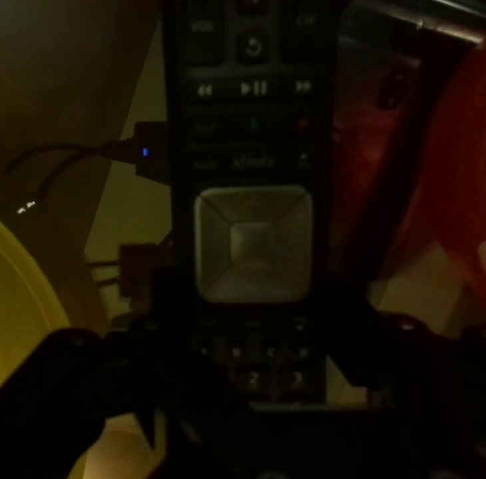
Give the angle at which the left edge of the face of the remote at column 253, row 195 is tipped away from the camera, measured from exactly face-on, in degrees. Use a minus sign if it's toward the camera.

-7

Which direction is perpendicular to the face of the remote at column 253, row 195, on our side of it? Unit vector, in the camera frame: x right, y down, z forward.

[0.10, 0.21, -0.97]

